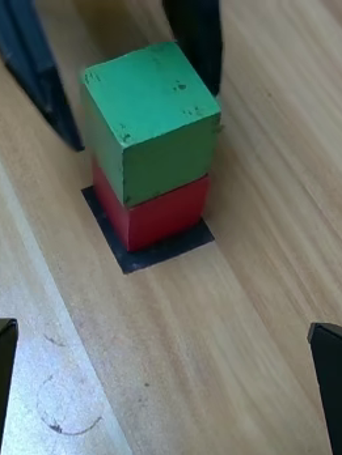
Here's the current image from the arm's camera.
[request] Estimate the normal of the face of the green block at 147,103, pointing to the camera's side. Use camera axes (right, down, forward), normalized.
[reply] x=0.07, y=-0.51, z=-0.86
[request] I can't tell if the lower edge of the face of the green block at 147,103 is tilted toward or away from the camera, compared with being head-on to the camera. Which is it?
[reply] toward
